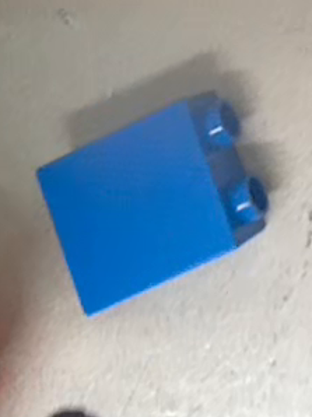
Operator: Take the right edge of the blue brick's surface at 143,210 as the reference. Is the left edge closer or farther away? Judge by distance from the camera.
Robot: farther away
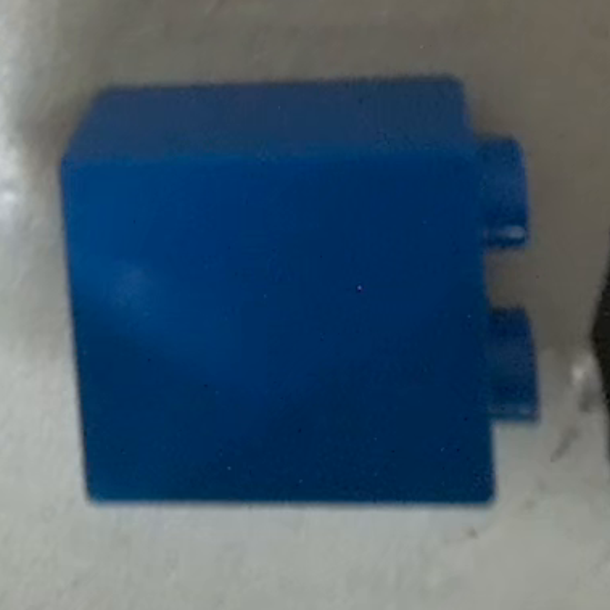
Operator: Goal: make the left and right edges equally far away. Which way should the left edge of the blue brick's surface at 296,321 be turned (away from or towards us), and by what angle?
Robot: turn it towards us by 4 deg
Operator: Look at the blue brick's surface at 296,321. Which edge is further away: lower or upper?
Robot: lower
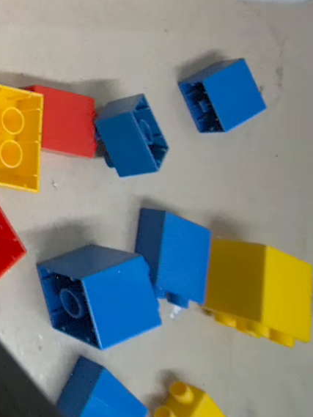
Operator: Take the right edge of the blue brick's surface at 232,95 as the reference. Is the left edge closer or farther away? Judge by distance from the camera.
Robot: closer
